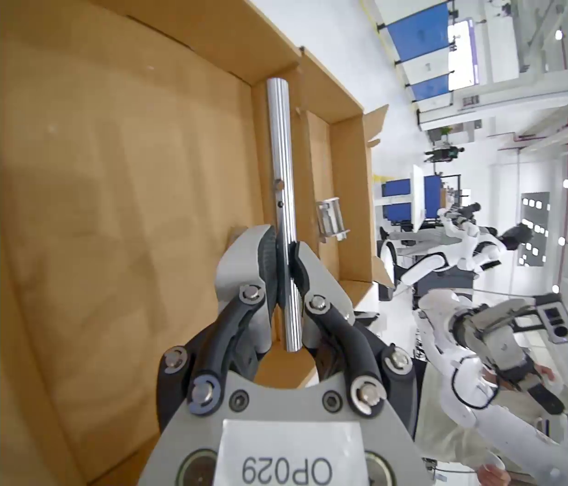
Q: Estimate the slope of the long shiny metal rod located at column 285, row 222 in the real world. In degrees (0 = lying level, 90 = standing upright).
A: 2°
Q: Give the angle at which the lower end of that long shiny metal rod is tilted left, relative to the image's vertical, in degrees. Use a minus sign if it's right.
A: -3
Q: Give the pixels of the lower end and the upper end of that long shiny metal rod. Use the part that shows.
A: column 291, row 352 and column 278, row 77
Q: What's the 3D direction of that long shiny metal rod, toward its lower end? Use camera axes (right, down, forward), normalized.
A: [0.05, 0.99, 0.13]
